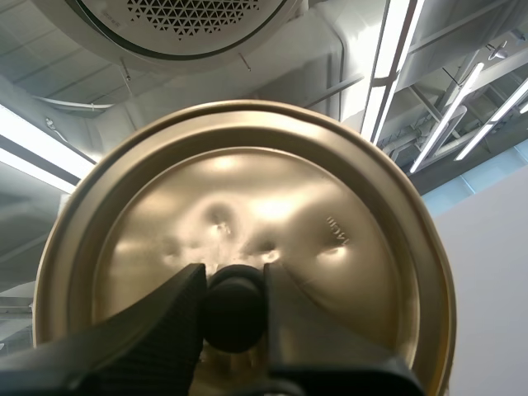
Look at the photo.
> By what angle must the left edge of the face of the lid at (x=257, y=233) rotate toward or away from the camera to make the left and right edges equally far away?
Turn it toward the camera by 6°
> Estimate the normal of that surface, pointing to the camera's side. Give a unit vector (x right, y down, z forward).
(-0.09, -0.10, -0.99)
